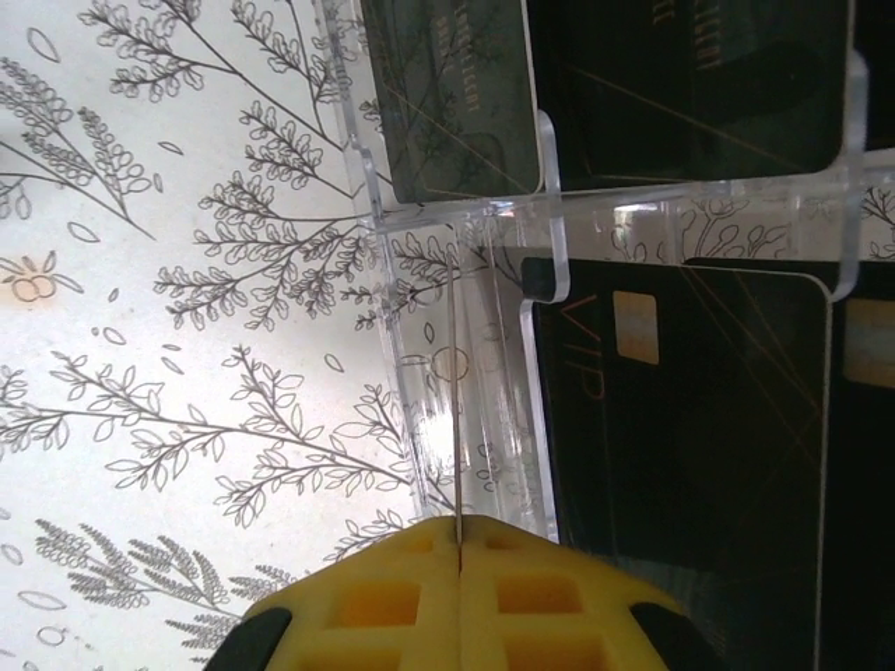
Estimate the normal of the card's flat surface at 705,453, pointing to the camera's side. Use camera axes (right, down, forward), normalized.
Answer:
[-0.88, 0.28, -0.39]
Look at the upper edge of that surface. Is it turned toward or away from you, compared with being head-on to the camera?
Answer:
toward
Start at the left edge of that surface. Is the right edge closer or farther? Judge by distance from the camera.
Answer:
closer
